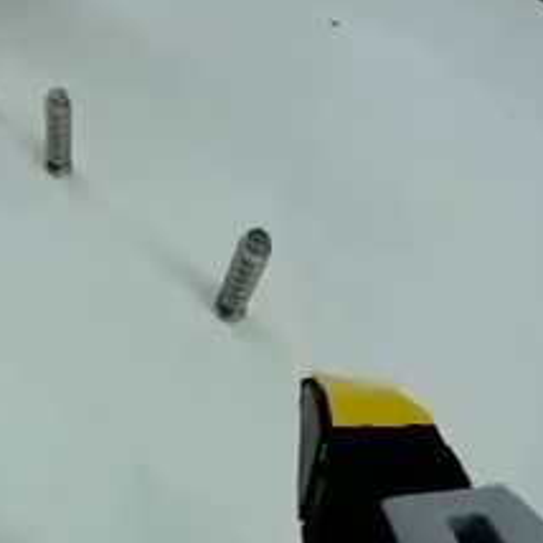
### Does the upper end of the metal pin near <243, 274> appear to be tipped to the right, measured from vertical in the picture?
Yes

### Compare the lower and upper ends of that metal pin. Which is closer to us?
The upper end

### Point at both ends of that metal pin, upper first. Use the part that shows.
<262, 229> and <223, 318>

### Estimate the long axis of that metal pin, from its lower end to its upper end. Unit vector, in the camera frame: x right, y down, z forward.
(0.29, -0.60, -0.75)

